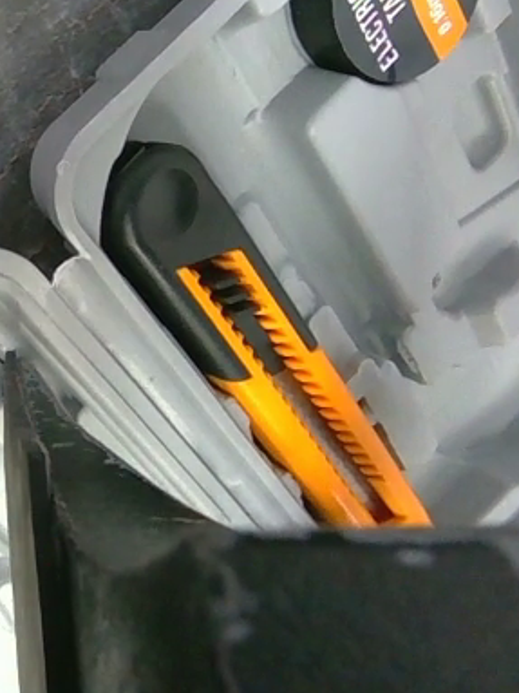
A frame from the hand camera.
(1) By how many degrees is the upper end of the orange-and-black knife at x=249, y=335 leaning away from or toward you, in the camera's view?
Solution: Toward by 48°.
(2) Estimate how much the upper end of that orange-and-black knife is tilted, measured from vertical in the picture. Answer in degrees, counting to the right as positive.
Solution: -36
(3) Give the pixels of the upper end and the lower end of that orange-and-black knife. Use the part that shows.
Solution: x=120, y=154 and x=396, y=541
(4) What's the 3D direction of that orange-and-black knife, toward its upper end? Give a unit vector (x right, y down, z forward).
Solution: [-0.40, -0.59, -0.70]
